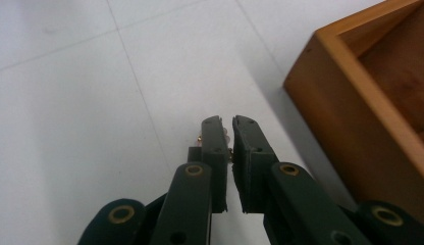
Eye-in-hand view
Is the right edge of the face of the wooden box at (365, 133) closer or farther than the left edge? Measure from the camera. closer
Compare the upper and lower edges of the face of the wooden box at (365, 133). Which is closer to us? upper
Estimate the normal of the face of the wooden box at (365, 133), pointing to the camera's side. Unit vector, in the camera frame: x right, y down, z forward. (-0.91, 0.41, -0.12)
